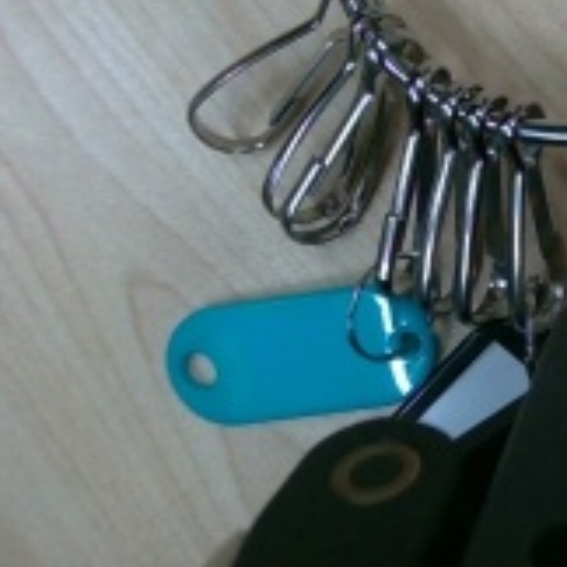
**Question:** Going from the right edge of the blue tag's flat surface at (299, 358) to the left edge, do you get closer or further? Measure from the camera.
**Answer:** Further

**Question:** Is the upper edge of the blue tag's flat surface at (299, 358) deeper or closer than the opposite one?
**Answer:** Closer

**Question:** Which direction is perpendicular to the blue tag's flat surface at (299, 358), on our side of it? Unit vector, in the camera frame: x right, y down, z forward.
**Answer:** x=-0.44, y=0.27, z=-0.86

